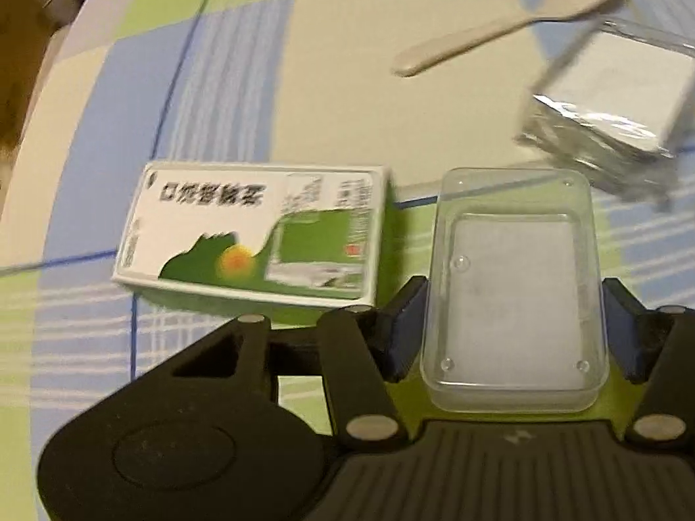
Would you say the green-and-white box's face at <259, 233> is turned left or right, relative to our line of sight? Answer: left
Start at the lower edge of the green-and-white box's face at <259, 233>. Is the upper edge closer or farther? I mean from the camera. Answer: farther
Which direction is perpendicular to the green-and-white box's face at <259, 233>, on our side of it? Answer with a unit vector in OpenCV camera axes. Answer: (-0.23, -0.35, -0.91)
